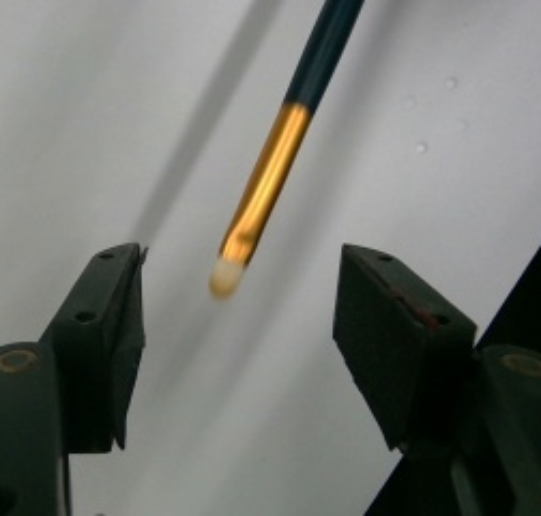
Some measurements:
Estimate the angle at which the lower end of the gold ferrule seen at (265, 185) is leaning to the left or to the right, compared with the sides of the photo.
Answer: 22 degrees to the left.
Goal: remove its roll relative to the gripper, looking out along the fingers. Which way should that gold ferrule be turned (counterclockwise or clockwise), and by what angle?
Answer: Turn it 20 degrees counterclockwise.
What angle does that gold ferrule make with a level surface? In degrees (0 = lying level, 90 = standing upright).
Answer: 6 degrees.
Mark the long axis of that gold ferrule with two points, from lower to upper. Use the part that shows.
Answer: (234, 262) and (297, 103)
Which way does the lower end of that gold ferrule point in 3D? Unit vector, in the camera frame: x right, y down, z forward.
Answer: (-0.37, 0.91, 0.17)
